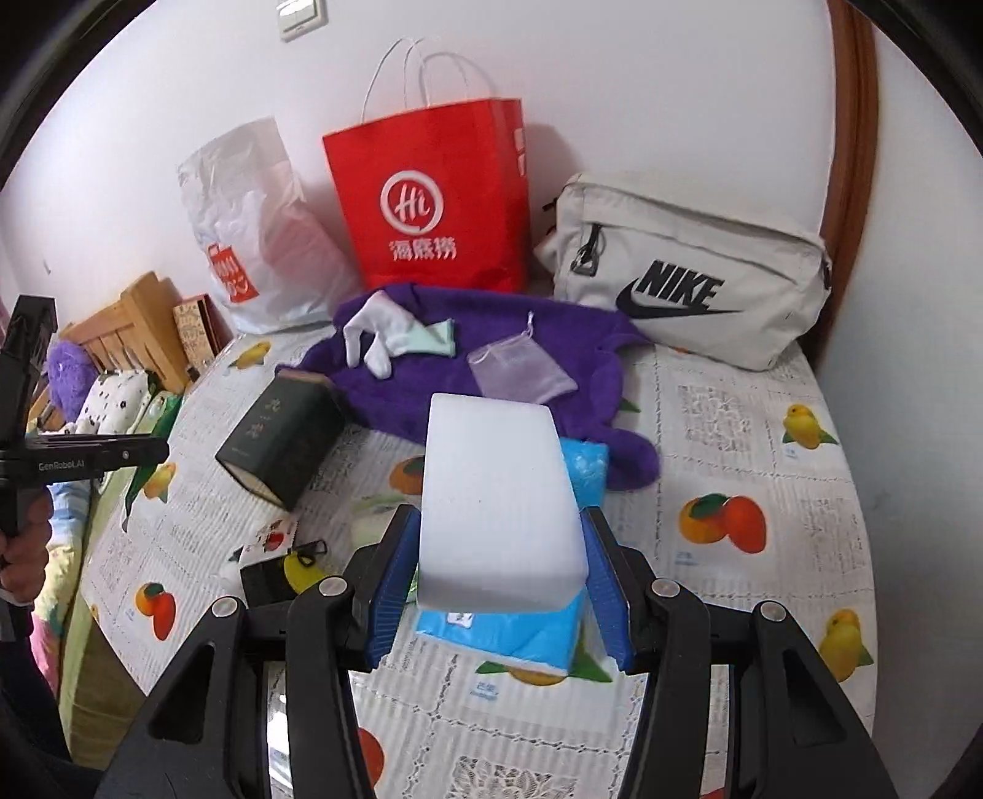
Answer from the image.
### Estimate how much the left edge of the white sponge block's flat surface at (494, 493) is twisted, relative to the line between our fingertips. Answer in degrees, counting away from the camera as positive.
-4

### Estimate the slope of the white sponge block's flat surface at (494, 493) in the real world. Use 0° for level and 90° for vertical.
10 degrees

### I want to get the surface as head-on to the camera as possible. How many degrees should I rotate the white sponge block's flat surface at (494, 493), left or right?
turn it left by 5 degrees

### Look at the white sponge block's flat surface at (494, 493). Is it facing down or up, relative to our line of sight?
up

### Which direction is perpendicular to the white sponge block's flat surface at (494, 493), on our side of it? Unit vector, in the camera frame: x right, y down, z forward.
x=0.06, y=-0.72, z=-0.69

